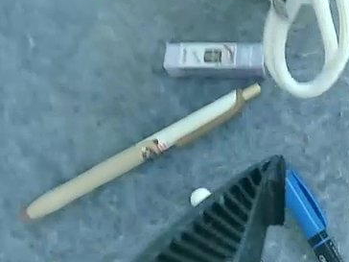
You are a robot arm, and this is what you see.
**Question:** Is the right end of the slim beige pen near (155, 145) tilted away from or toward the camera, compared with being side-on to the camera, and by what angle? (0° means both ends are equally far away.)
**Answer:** 8° toward

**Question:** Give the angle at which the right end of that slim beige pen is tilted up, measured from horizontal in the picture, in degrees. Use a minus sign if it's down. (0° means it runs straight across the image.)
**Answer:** 28

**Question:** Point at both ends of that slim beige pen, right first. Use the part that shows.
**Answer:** (261, 89) and (24, 214)

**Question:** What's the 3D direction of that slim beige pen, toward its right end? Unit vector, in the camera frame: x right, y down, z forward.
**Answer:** x=0.88, y=-0.48, z=-0.09

